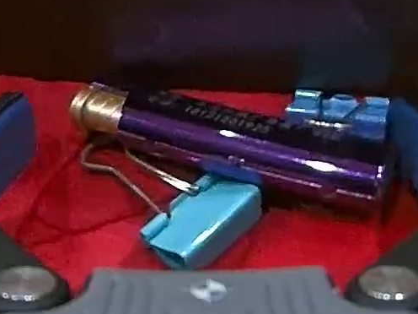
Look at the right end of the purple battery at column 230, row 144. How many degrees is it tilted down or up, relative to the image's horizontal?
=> Down by 15°.
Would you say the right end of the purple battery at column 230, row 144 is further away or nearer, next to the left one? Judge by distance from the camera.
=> Nearer.
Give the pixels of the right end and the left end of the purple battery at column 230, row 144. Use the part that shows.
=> column 389, row 182 and column 73, row 98
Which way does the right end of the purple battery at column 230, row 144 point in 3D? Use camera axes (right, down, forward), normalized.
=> (0.90, 0.26, -0.34)
